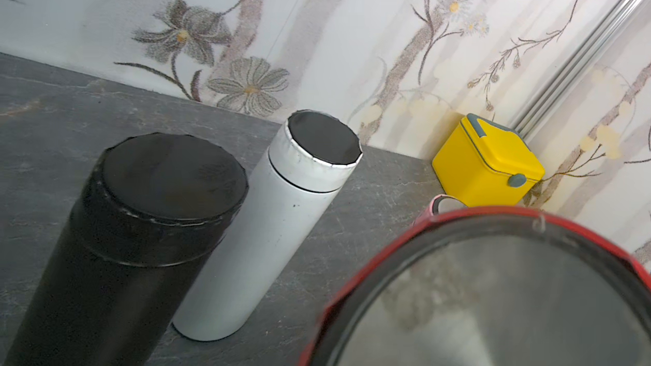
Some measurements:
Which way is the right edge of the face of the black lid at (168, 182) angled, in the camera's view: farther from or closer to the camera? Farther
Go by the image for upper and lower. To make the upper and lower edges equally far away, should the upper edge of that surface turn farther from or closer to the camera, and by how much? Turn it 42 degrees closer to the camera
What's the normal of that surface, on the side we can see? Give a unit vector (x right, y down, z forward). x=0.42, y=-0.65, z=-0.64
